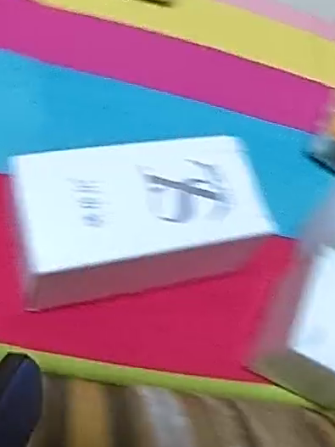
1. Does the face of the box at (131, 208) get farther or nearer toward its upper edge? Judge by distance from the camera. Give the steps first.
Normal (right, down, forward): [0.28, -0.46, -0.84]
Result: farther
